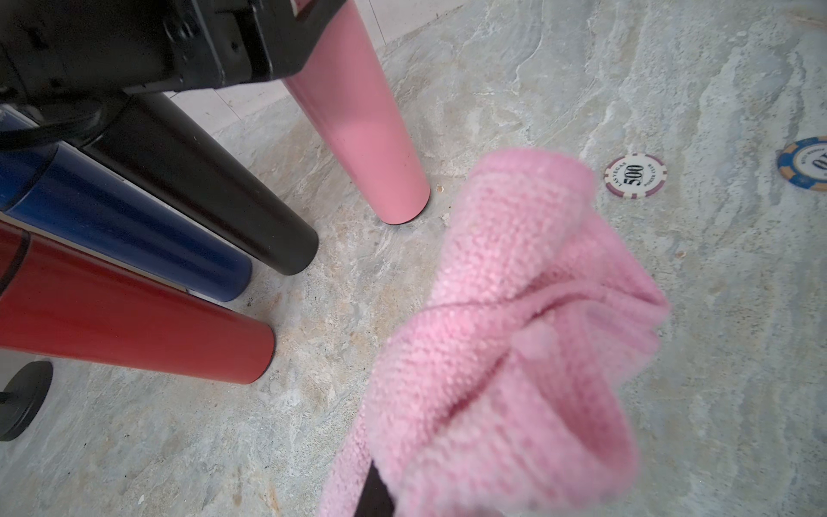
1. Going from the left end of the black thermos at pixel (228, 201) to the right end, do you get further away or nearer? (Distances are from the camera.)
further away
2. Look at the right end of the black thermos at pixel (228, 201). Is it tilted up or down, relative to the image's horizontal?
down
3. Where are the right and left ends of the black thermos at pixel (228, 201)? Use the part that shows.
(310, 263) and (111, 112)
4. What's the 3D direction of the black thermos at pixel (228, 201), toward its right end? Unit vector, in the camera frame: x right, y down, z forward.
[0.35, 0.47, 0.81]
